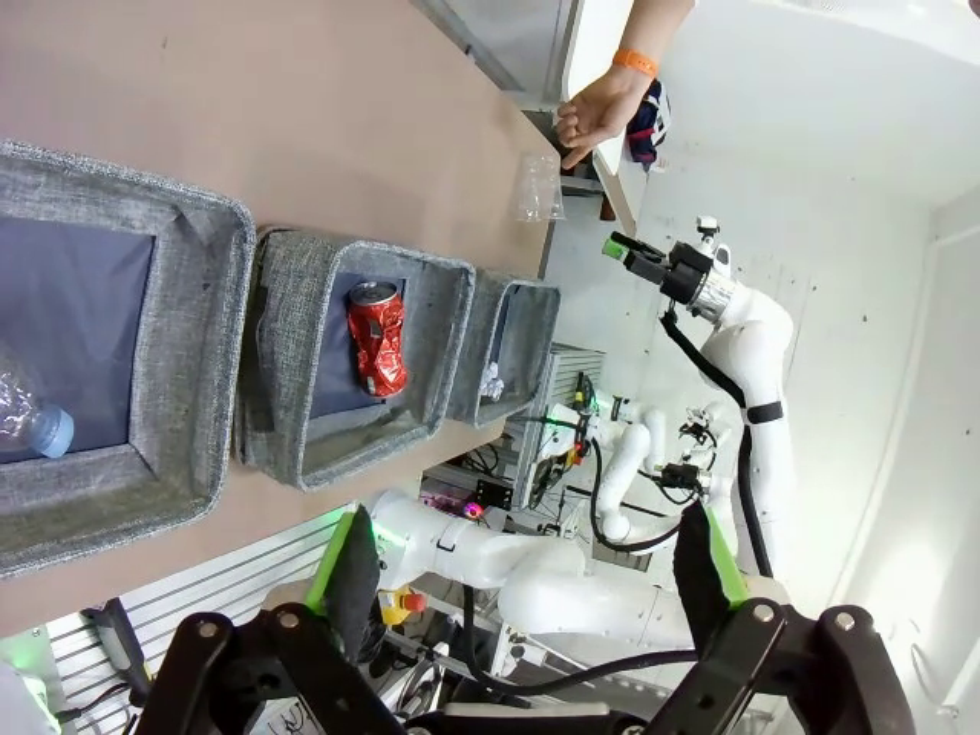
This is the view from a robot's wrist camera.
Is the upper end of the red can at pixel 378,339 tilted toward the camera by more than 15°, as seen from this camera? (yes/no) yes
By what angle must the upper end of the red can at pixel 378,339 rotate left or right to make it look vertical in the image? turn it right by 8°
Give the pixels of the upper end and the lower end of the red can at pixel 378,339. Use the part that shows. 370,281 and 386,396
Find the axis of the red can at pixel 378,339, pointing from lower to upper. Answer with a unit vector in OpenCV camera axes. [-0.02, -0.84, -0.54]
